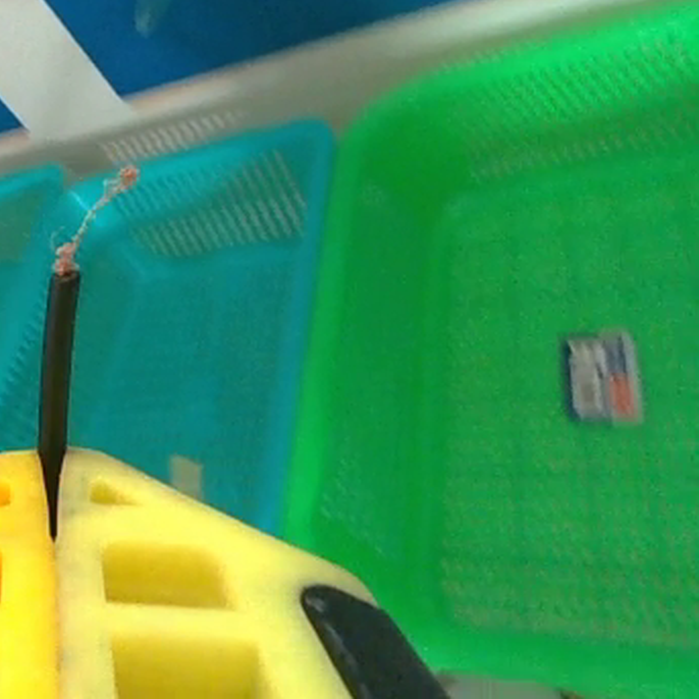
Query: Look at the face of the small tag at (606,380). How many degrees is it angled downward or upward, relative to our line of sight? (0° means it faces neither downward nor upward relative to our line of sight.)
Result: 31° up
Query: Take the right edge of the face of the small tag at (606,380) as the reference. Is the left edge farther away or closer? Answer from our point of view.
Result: Farther away
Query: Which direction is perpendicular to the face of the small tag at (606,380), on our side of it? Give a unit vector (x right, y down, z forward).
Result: x=-0.38, y=-0.52, z=-0.76
